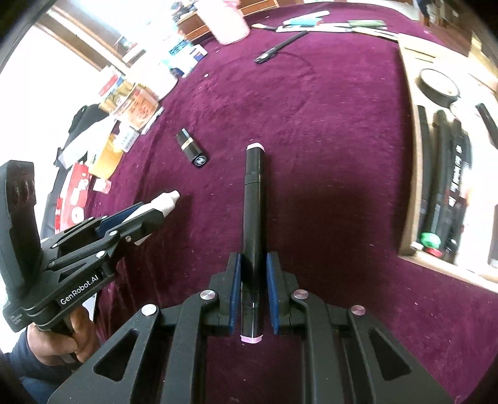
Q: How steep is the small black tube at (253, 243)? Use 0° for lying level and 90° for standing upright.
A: 0°
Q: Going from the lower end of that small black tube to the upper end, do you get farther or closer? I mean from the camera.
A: farther
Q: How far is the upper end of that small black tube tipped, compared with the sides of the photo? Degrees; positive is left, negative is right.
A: -1
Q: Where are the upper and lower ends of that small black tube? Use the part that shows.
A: (255, 143) and (250, 343)
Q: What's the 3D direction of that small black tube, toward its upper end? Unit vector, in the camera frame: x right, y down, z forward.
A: [0.03, -0.94, 0.35]
